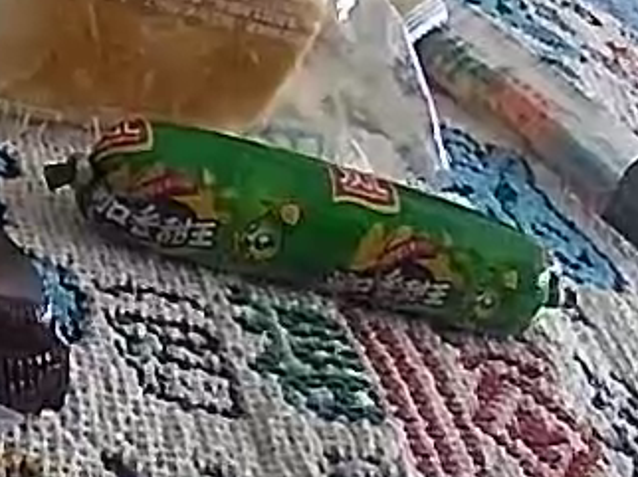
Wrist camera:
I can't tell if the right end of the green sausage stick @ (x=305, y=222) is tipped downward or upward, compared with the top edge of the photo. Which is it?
downward
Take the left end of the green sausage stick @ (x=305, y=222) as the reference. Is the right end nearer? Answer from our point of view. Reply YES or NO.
NO
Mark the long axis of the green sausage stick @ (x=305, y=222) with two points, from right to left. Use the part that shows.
(x=558, y=298) and (x=44, y=168)
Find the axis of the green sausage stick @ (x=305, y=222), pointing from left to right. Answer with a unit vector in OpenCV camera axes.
x=0.89, y=0.18, z=0.42
